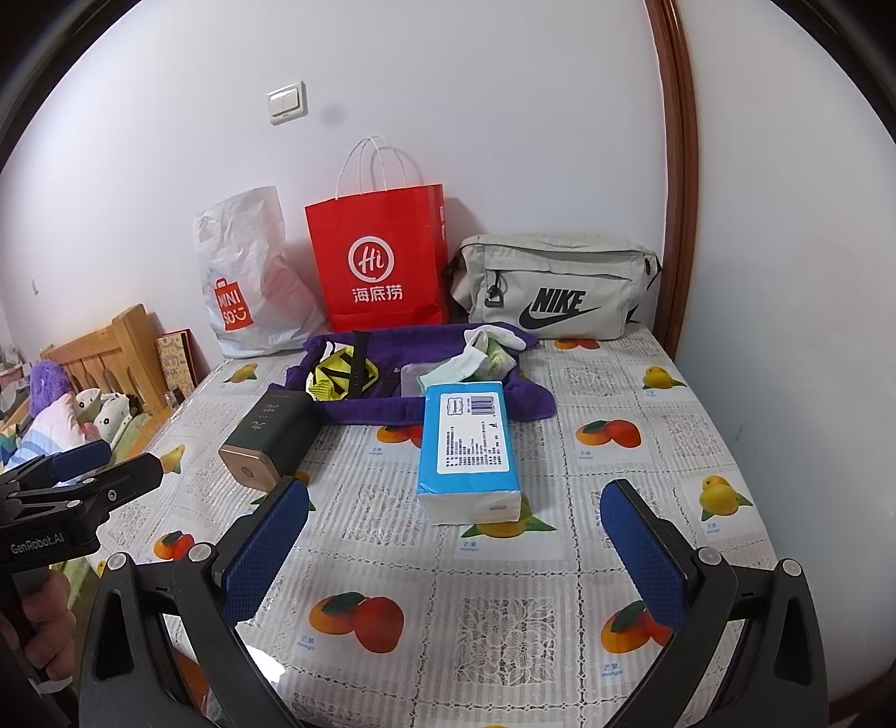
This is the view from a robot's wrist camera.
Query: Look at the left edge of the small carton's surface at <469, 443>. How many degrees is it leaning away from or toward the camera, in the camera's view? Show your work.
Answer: Normal (right, down, forward): (-0.07, -0.83, -0.55)
Result: Away by 3 degrees.
